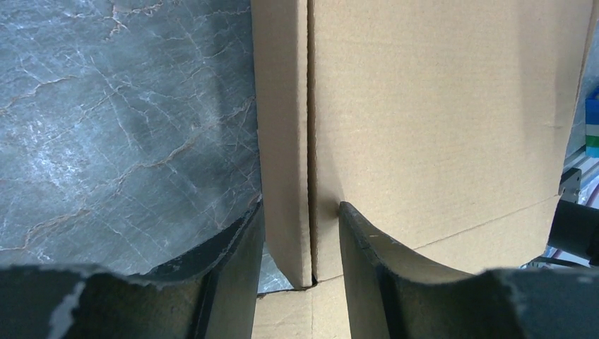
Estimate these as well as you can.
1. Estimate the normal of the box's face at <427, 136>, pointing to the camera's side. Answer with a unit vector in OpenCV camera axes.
(0.47, 0.20, -0.86)
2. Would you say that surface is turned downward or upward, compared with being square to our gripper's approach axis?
up
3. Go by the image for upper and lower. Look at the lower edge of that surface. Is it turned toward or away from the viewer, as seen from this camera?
away
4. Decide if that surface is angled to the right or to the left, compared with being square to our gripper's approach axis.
right
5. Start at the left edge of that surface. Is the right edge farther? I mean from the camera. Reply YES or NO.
YES
